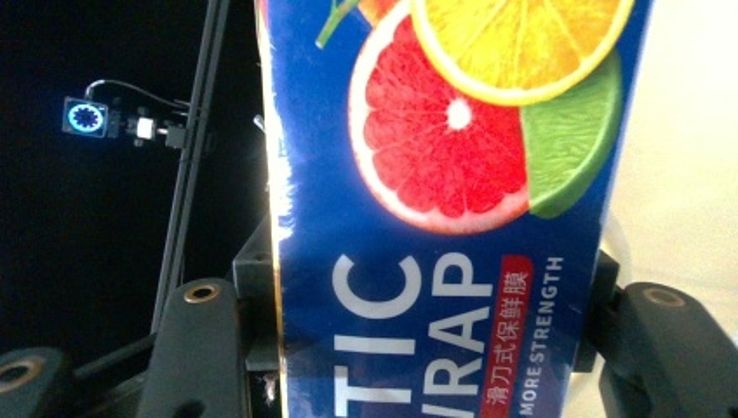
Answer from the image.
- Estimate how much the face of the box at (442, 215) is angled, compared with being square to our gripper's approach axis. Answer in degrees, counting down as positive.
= 0
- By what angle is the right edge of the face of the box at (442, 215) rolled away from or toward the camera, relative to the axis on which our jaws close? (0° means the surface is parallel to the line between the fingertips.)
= 2 degrees toward the camera
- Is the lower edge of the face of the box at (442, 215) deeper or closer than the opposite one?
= deeper
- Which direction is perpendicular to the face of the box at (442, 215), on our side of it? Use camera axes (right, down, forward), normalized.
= x=-0.03, y=0.31, z=-0.95
